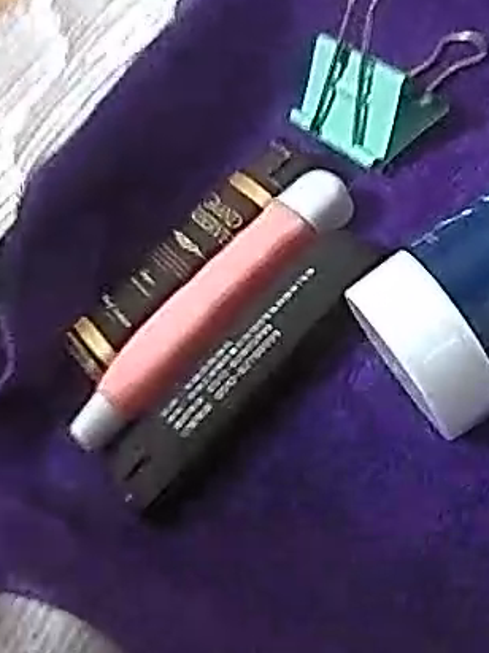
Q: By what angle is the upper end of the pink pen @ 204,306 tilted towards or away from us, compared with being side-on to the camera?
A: away by 7 degrees
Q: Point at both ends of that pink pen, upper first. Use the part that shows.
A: 335,174 and 80,445
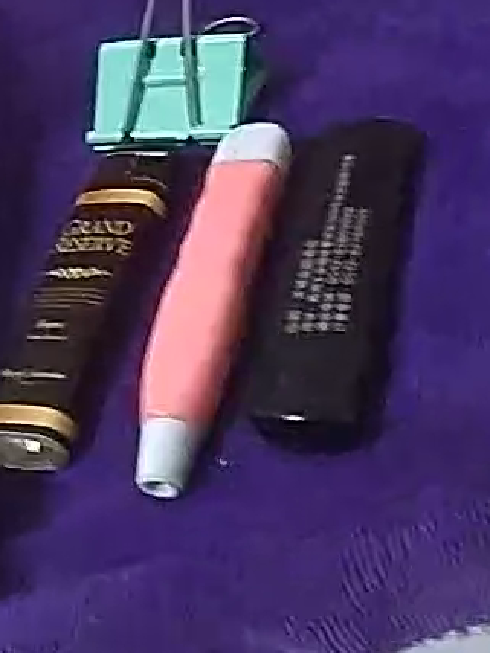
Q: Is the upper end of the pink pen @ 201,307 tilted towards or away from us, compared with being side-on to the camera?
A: away
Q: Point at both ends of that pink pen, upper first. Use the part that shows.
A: 262,120 and 156,498
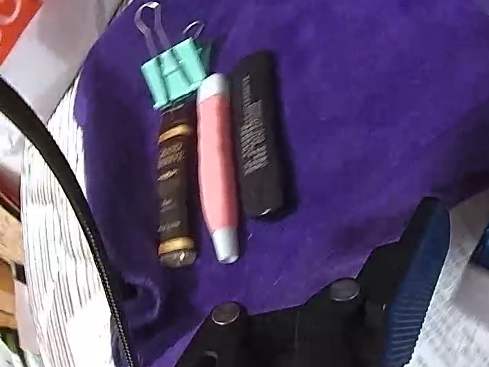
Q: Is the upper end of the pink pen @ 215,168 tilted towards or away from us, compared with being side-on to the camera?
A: away
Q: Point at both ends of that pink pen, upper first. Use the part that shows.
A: 213,73 and 229,263
